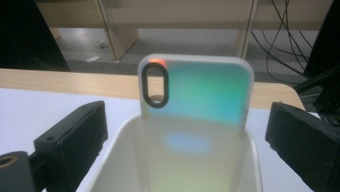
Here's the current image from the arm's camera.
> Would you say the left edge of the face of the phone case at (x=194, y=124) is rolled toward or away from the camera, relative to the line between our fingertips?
Away from the camera.
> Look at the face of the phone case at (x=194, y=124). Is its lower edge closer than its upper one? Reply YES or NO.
NO
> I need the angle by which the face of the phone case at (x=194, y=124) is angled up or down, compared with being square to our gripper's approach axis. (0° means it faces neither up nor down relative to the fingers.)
8 degrees down.
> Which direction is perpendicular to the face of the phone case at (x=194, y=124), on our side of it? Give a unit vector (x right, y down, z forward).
(-0.19, 0.42, -0.89)
